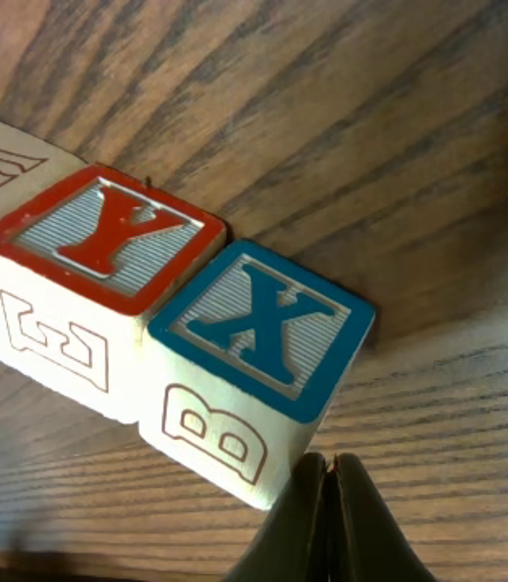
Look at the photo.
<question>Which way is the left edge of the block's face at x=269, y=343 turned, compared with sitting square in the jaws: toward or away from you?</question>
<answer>Toward me</answer>
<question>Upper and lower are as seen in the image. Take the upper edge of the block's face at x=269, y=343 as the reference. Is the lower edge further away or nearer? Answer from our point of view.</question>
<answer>Nearer</answer>
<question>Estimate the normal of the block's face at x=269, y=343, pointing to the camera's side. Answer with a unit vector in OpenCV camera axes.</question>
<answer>[0.19, -0.67, -0.72]</answer>
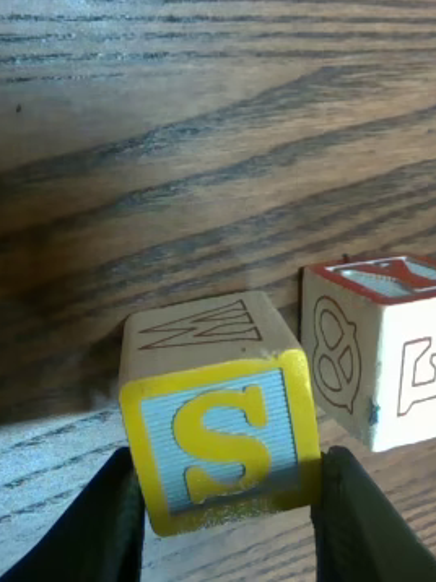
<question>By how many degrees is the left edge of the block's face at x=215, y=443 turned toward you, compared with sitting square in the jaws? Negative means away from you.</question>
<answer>6</answer>
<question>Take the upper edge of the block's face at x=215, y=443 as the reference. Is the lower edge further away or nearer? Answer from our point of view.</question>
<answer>Further away</answer>
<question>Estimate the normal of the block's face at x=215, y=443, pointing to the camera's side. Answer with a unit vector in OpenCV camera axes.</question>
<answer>[0.10, 0.19, -0.98]</answer>
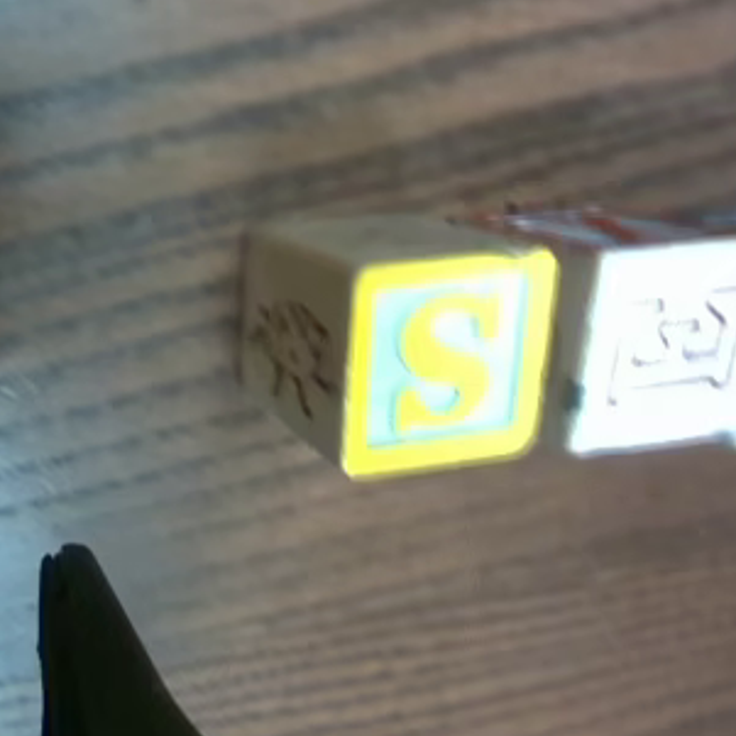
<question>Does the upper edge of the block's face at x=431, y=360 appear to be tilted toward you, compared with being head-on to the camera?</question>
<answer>Yes</answer>
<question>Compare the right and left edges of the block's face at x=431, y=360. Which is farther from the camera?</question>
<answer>The right edge</answer>
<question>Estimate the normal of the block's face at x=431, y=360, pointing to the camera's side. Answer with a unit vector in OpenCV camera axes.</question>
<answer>[0.58, 0.32, -0.75]</answer>
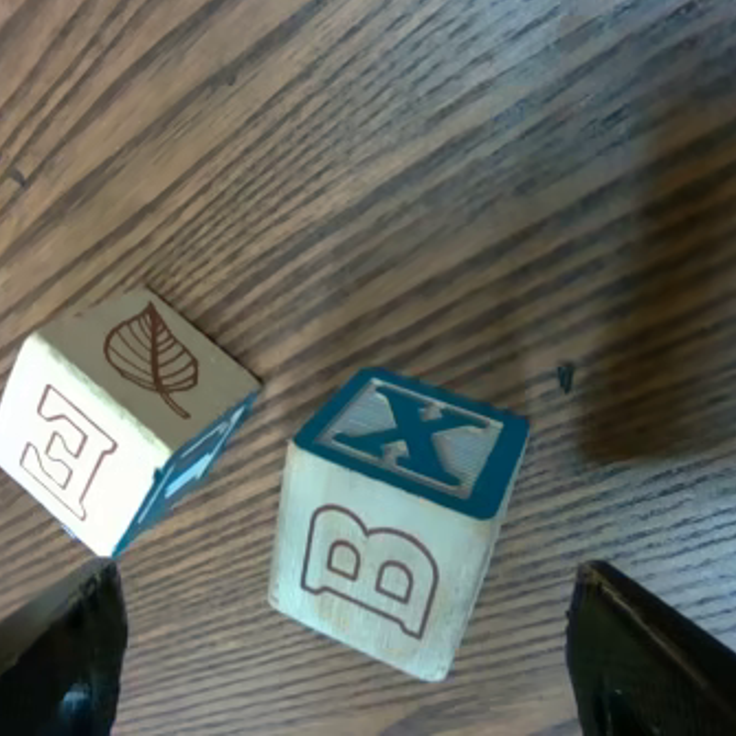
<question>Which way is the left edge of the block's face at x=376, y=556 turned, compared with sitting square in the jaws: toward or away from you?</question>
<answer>Away from me</answer>
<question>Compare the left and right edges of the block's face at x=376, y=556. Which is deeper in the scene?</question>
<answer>The left edge</answer>
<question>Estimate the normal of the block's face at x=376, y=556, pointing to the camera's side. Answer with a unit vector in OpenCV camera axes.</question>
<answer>[-0.37, 0.36, -0.85]</answer>
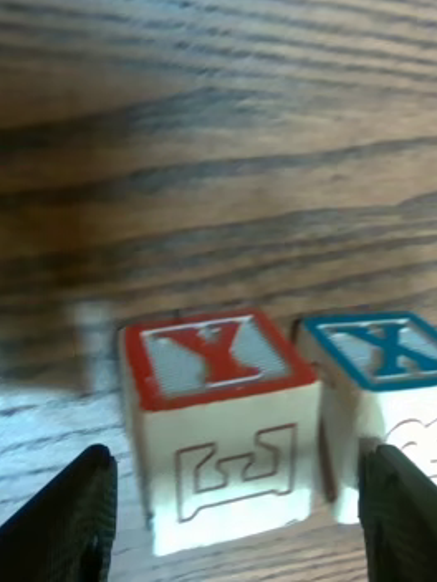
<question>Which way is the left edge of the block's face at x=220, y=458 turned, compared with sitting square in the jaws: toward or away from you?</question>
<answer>Toward me</answer>
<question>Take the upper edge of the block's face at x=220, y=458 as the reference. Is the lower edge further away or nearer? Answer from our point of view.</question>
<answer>Further away</answer>
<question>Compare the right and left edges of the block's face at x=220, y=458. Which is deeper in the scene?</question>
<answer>The right edge</answer>
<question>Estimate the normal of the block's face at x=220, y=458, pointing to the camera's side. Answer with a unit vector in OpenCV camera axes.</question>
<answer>[0.28, 0.32, -0.90]</answer>
